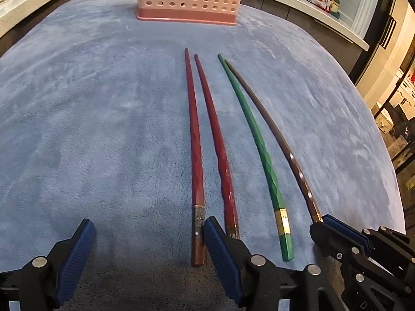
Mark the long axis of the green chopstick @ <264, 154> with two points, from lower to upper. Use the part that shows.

<288, 261> and <219, 54>

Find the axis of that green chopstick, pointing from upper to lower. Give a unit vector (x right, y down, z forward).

(0.18, 0.85, -0.49)

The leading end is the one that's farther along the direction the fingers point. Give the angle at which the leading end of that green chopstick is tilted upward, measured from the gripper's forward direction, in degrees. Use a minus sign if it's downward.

46

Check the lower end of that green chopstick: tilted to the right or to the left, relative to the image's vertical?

right

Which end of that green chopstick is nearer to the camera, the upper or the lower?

lower

